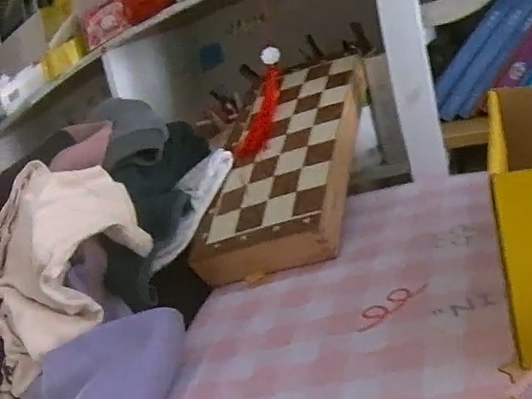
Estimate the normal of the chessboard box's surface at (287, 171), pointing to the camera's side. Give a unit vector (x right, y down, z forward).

[-0.47, -0.64, -0.61]

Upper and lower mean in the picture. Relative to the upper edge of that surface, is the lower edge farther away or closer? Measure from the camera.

closer

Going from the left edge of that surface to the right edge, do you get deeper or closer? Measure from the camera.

closer

